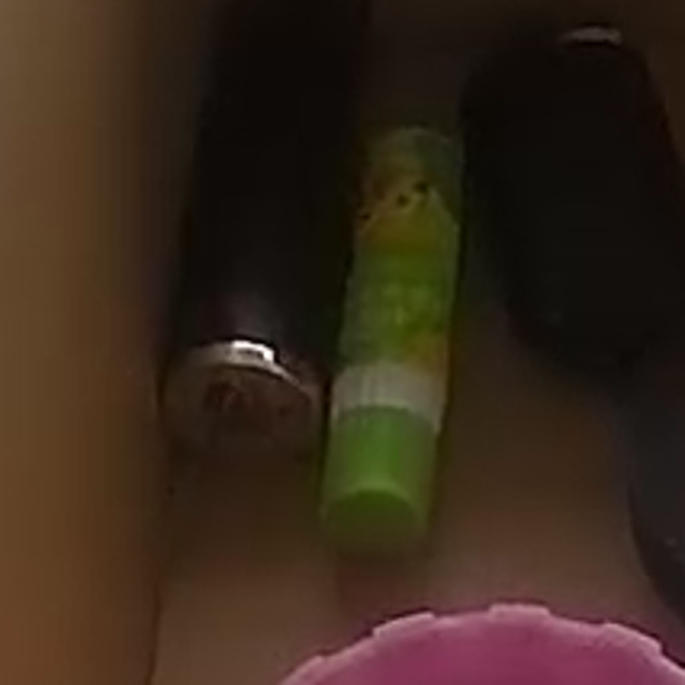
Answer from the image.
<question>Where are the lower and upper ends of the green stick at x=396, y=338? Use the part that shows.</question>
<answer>x=373, y=566 and x=419, y=111</answer>
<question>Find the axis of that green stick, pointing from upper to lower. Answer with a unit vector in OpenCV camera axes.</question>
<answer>[-0.09, 0.79, -0.60]</answer>
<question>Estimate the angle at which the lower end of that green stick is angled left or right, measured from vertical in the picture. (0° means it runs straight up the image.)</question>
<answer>6 degrees left.</answer>
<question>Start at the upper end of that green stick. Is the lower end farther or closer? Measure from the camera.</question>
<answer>Closer.</answer>
